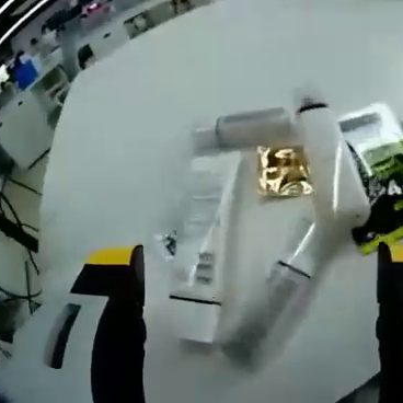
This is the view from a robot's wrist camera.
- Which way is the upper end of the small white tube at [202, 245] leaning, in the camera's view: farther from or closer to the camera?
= farther
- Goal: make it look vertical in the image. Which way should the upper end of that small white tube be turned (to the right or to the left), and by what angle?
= turn it left by 9°
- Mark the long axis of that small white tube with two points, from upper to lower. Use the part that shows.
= [219, 148] and [190, 340]
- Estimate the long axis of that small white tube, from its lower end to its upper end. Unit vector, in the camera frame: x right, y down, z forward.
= [0.17, -0.84, 0.51]
